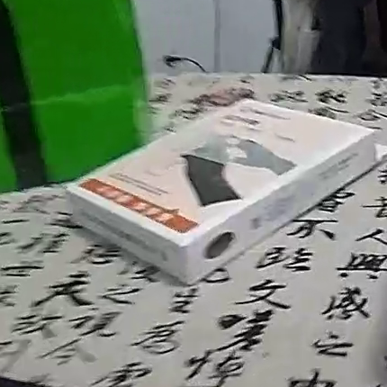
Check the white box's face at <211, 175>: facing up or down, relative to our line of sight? Up.
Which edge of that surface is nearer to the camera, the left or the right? The right edge.
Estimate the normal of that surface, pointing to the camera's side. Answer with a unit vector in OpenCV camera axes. (-0.16, -0.87, -0.47)
